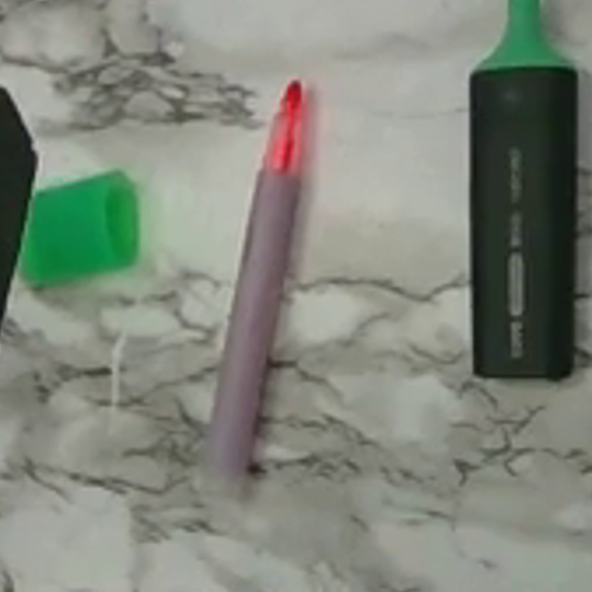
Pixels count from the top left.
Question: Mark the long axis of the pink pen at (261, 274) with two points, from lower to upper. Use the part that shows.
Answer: (223, 478) and (298, 82)

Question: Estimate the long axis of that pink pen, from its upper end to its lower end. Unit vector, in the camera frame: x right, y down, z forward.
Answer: [-0.17, 0.98, -0.03]

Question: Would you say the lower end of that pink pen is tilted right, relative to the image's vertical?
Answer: No

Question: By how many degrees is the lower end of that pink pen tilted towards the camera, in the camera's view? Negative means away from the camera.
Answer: 3

